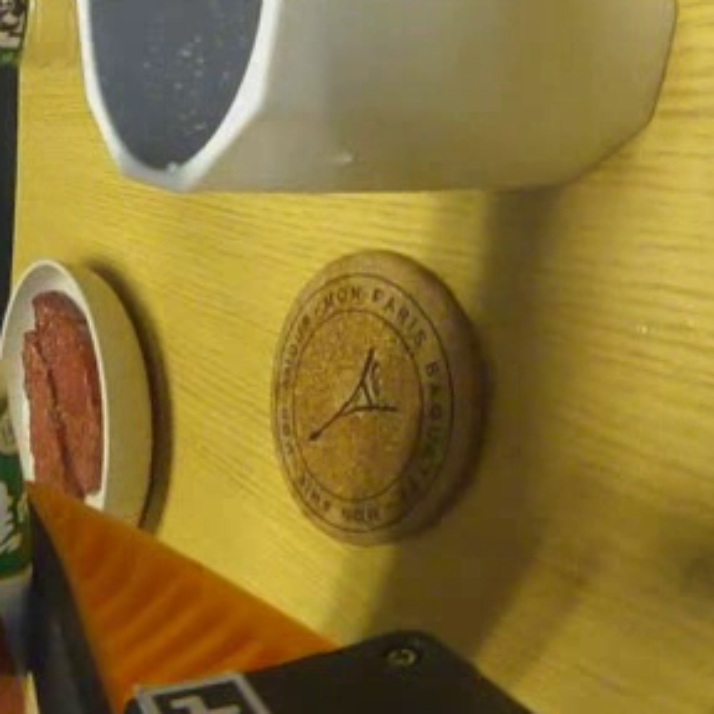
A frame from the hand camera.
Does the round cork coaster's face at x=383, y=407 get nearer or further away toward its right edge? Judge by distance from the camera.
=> nearer
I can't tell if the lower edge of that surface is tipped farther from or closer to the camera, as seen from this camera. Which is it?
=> farther
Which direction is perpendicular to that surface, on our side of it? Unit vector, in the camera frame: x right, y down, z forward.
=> (-0.81, 0.08, -0.58)
